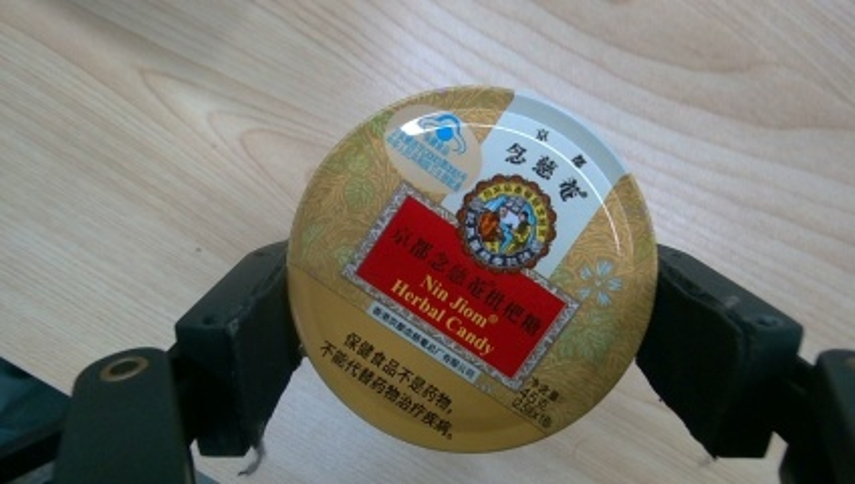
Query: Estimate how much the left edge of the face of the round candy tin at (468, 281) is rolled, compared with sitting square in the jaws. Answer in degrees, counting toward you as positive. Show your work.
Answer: Normal (right, down, forward): [-0.02, 0.11, -0.99]
Line between the fingertips: [1.00, 0.01, 0.01]
Result: -2
